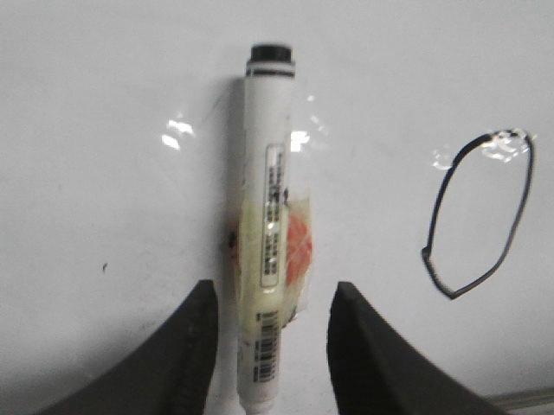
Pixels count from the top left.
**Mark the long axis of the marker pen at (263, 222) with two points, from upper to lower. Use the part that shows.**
(271, 44) and (255, 414)

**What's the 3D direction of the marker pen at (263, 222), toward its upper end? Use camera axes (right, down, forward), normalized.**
x=0.04, y=-0.98, z=-0.19

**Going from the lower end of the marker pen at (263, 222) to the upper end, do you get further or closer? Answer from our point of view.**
Closer.

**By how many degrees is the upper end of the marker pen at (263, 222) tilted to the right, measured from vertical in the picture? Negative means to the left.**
2

